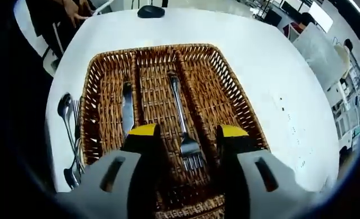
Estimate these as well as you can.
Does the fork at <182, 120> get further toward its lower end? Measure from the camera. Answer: No.
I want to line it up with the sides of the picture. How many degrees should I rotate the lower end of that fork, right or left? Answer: Turn it left by 14 degrees.
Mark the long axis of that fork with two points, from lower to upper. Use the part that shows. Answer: <195, 169> and <171, 70>
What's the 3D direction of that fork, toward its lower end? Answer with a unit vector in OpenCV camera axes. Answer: (0.21, 0.92, -0.32)
